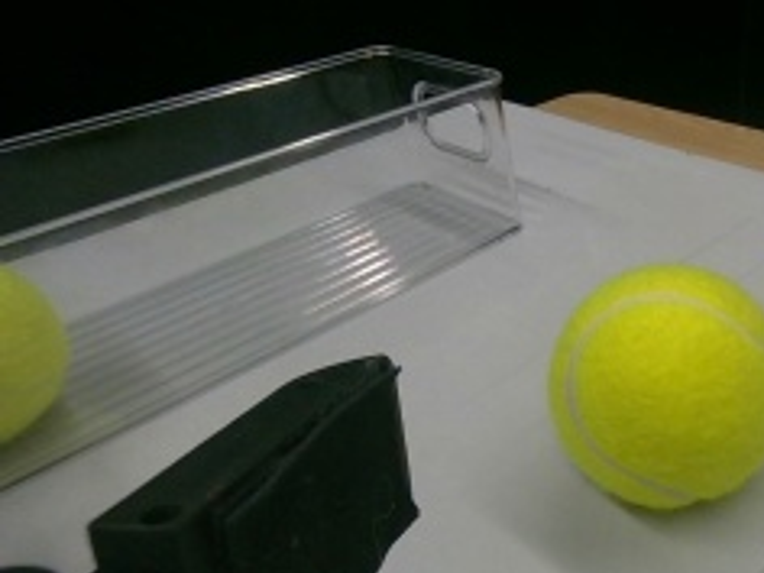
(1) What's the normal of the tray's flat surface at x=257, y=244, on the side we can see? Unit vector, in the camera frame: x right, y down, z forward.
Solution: (0.53, 0.36, -0.77)
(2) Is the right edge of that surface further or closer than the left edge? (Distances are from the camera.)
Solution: Further
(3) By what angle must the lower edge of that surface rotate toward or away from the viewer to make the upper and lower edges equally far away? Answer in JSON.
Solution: {"turn": "toward", "degrees": 21}
